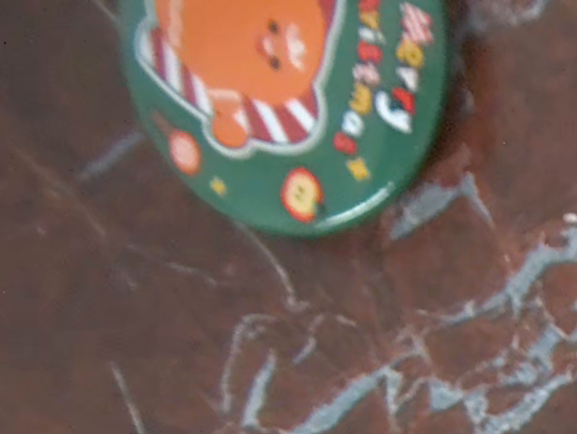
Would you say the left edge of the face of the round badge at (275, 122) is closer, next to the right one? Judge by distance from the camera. No.
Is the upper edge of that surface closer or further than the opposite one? Further.
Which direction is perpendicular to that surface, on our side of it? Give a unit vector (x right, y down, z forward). x=-0.66, y=-0.18, z=-0.73
